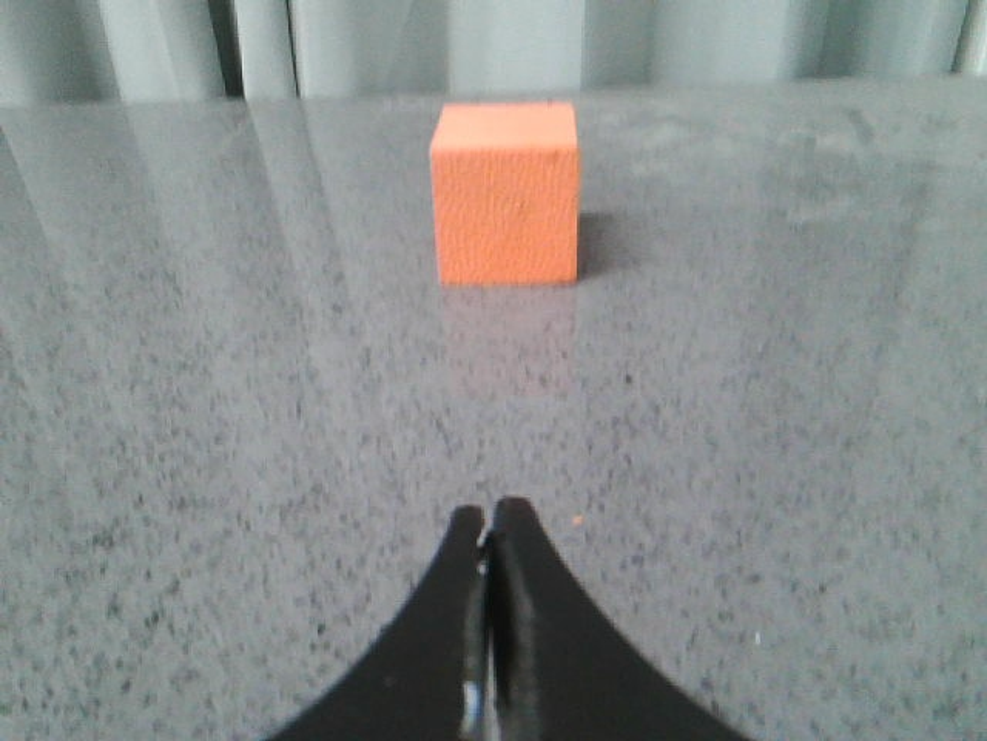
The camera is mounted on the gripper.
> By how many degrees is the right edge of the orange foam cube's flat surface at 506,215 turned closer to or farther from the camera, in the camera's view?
1° closer.
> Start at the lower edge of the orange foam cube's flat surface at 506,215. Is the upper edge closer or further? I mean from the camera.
Closer.
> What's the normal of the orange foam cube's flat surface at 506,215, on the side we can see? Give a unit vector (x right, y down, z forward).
x=-0.03, y=0.54, z=-0.84
